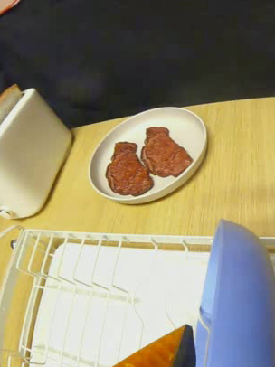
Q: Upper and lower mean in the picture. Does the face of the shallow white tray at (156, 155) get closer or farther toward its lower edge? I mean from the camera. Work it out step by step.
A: Normal (right, down, forward): x=-0.44, y=-0.56, z=-0.71
Result: Closer.
